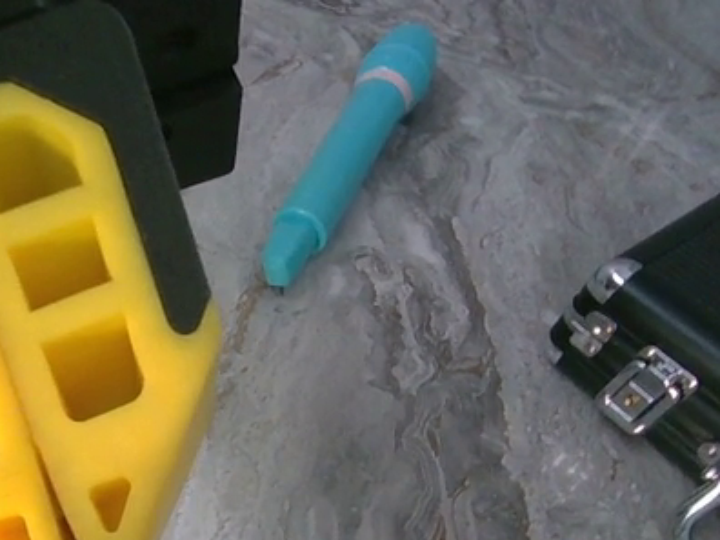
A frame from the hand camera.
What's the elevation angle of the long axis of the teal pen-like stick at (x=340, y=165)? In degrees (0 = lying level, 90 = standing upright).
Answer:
5°.
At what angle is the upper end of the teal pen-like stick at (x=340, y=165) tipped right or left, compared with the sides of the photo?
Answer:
Right by 32°.
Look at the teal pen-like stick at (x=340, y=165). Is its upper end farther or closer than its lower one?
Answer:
Farther.
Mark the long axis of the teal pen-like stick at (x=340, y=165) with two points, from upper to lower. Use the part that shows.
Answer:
(x=425, y=27) and (x=268, y=283)
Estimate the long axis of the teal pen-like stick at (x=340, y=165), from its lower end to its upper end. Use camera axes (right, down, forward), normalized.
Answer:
x=0.33, y=-0.65, z=0.69
